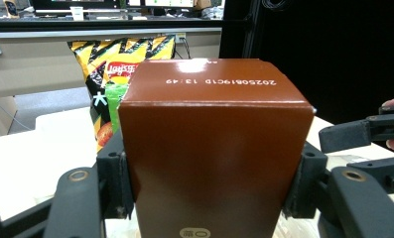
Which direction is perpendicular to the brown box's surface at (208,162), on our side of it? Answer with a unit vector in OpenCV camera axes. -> (0.03, 0.49, -0.87)
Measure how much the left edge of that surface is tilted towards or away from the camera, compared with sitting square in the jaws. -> Away from the camera by 2 degrees.
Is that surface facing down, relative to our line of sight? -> Yes.
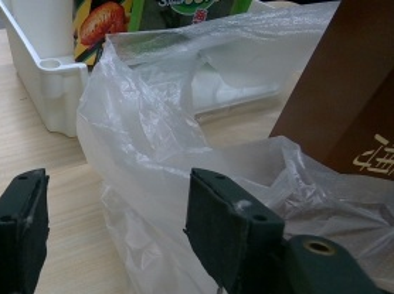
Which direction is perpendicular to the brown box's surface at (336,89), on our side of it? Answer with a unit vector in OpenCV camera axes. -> (-0.96, -0.07, -0.28)
